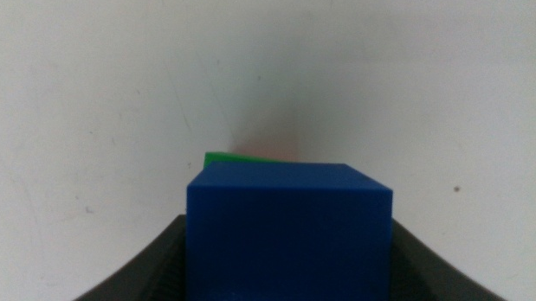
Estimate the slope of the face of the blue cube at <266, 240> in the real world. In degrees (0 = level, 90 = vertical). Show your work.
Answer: Normal (right, down, forward): x=0.11, y=0.03, z=-0.99
Up: x=0.07, y=-0.08, z=-0.99
Result: 7°
